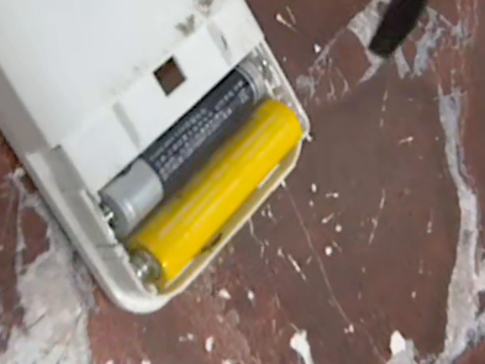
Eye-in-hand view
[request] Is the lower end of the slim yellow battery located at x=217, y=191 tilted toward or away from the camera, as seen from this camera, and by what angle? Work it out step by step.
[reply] Ends: lower x=141, y=273; upper x=292, y=109
Axis, upper to lower (right, down, forward): [-0.58, 0.60, -0.55]
Result: toward by 32 degrees
